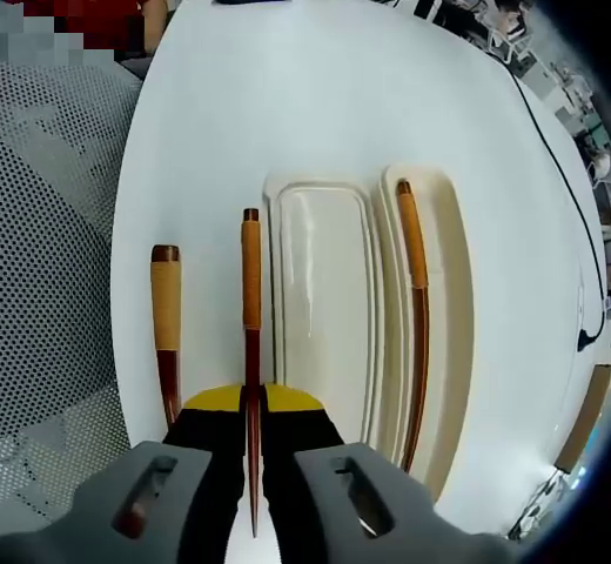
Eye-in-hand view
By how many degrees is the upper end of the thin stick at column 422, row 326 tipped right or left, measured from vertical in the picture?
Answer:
1 deg left
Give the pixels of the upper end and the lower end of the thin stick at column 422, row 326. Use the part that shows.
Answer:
column 400, row 180 and column 403, row 471
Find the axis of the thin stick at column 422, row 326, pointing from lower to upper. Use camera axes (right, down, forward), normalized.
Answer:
(-0.09, -0.99, 0.05)
